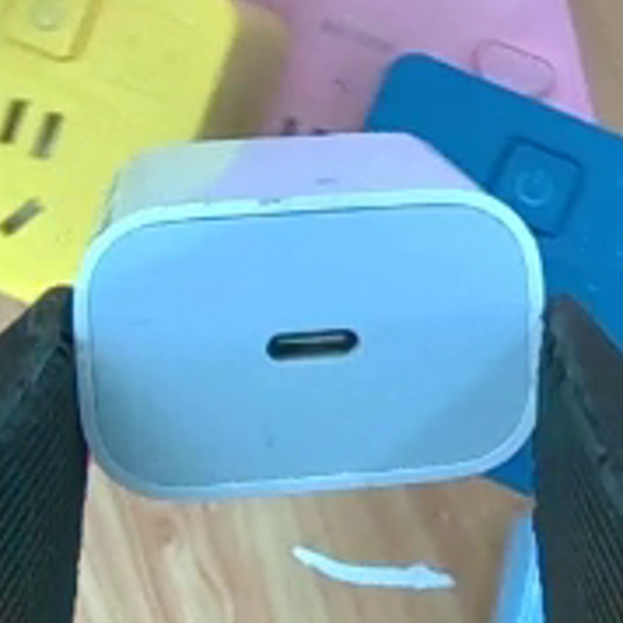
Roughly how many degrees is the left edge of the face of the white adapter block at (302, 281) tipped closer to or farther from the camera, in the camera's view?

Closer to the camera by 3°

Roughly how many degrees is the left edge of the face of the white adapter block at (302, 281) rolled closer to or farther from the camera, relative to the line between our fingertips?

Closer to the camera by 6°

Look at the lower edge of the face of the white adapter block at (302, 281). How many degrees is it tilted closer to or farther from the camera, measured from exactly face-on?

Farther from the camera by 8°

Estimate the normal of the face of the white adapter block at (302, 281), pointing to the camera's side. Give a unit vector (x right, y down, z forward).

[0.06, 0.17, -0.98]

